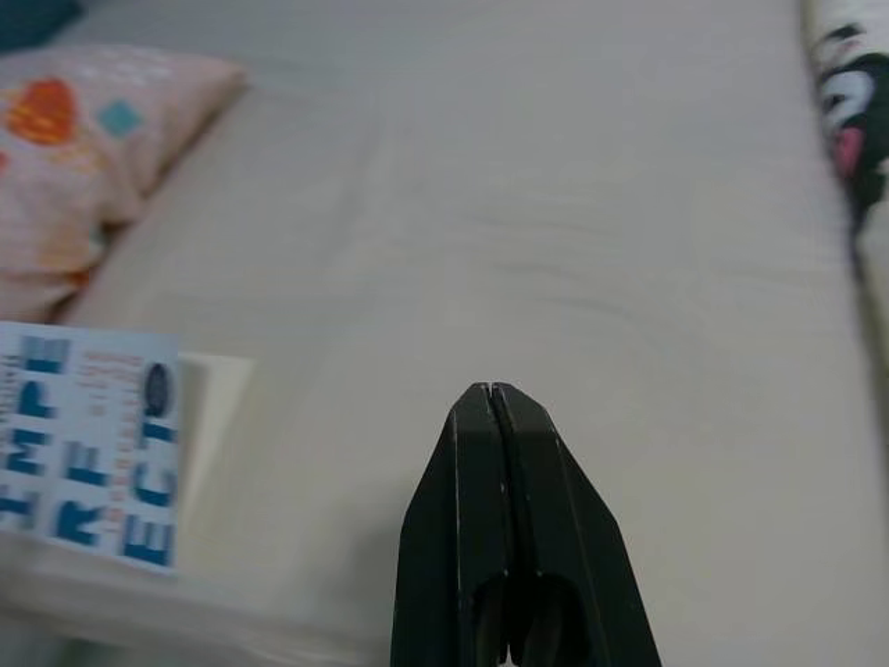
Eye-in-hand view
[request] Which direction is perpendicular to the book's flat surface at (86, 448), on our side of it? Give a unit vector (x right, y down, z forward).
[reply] [-0.32, -0.13, -0.94]
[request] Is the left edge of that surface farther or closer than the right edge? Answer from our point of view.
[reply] farther
